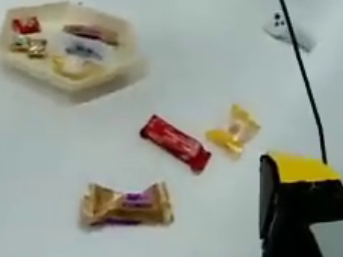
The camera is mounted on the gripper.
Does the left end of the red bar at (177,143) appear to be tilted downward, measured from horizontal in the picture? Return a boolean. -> False
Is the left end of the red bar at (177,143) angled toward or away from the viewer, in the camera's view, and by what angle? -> 5° away from the viewer.
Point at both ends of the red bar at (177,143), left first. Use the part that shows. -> (146,122) and (208,163)
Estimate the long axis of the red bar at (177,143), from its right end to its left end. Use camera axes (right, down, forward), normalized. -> [-0.82, -0.56, 0.13]
